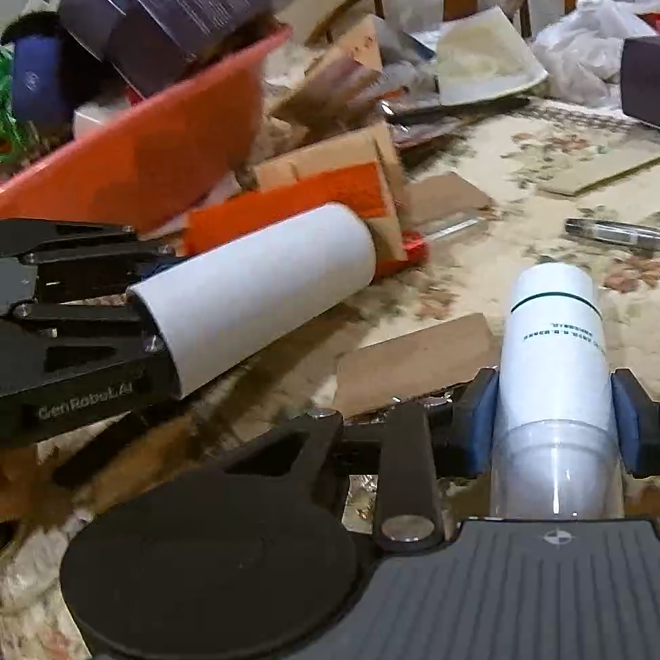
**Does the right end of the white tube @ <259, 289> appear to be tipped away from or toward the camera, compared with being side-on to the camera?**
Away

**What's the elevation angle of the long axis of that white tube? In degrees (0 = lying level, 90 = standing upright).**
15°

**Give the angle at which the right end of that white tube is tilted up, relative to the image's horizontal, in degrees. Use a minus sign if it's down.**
29

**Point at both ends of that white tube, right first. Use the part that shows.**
<369, 231> and <153, 349>

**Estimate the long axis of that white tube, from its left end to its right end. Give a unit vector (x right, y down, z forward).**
(0.69, -0.46, 0.56)

